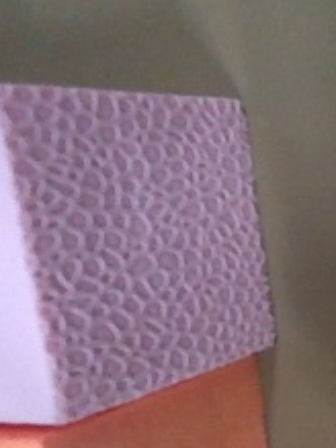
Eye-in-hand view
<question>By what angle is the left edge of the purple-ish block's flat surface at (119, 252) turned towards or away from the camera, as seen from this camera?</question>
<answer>towards the camera by 44°</answer>
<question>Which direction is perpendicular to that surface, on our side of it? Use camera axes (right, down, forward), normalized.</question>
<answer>[0.72, -0.06, -0.69]</answer>
